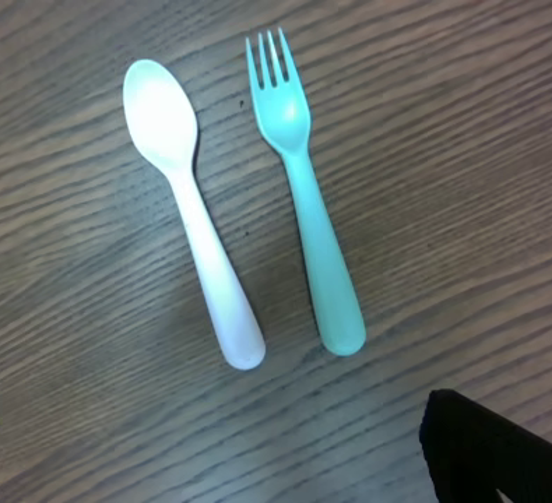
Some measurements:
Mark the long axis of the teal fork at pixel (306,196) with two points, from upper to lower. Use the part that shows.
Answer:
(260,33) and (349,354)
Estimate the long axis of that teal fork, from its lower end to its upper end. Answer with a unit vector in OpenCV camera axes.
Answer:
(-0.27, -0.96, -0.11)
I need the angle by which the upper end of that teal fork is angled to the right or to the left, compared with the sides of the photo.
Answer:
Left by 16 degrees
